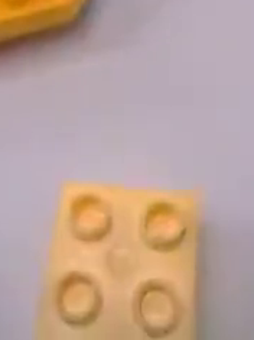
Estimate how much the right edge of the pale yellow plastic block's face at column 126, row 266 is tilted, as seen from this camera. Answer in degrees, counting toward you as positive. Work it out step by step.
Normal (right, down, forward): [-0.02, -0.30, -0.95]
Result: 1
